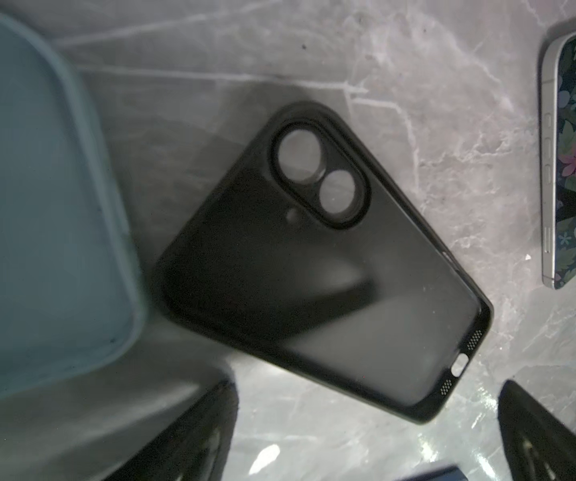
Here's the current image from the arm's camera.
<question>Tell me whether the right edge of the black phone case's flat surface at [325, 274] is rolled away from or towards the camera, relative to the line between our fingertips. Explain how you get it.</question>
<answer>Normal (right, down, forward): (0.24, 0.23, -0.94)
Line between the fingertips: (0.96, -0.01, -0.28)
Result: Away from the camera.</answer>
